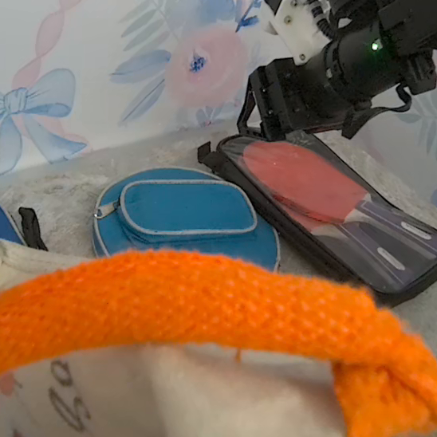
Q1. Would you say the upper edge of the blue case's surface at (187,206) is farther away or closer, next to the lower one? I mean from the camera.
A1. Farther away

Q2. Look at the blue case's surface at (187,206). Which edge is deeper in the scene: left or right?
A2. Right

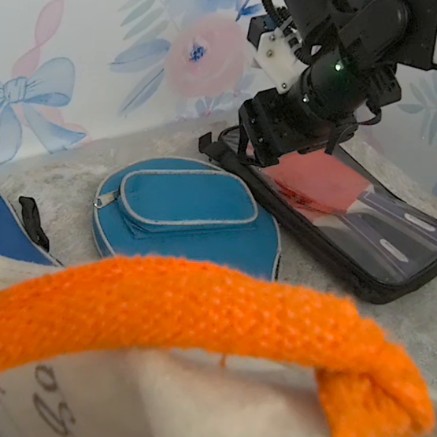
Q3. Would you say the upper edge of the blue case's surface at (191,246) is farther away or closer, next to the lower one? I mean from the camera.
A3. Farther away

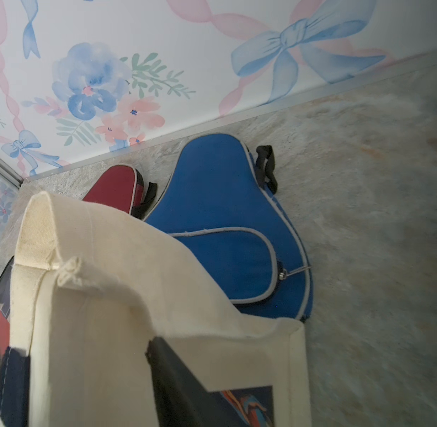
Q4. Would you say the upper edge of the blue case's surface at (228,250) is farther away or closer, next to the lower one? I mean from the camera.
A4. Farther away

